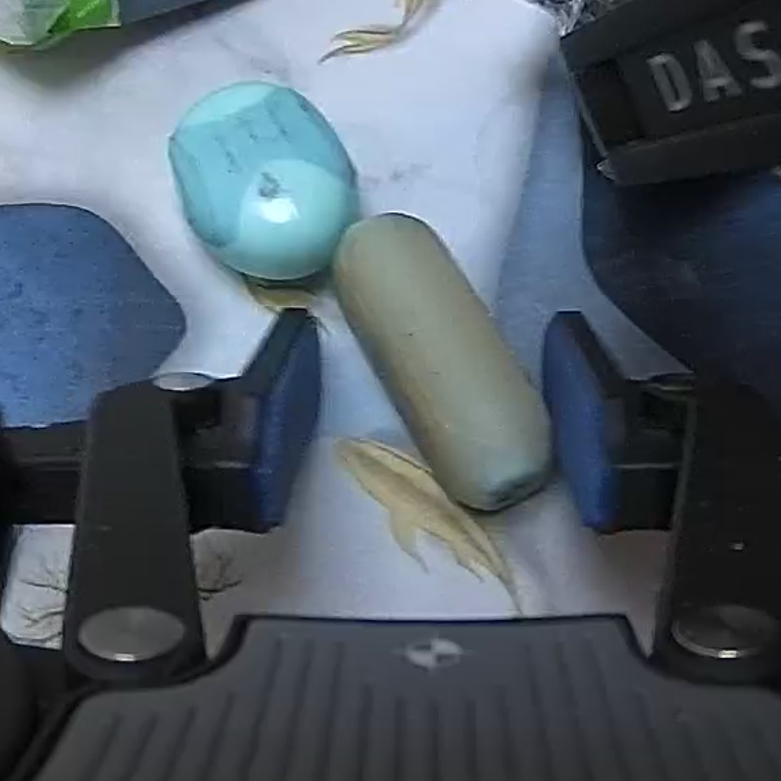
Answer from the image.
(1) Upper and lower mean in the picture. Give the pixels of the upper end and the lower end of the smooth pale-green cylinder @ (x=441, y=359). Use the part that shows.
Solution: (x=360, y=221) and (x=524, y=496)
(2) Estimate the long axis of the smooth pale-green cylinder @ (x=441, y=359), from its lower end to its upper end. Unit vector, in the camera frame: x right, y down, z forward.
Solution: (-0.46, -0.83, 0.31)
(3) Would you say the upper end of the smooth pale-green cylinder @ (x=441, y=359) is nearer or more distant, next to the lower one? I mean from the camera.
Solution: More distant
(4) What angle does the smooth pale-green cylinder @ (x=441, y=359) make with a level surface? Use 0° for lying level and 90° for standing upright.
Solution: 2 degrees
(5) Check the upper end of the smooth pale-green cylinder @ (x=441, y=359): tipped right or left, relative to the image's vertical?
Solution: Left
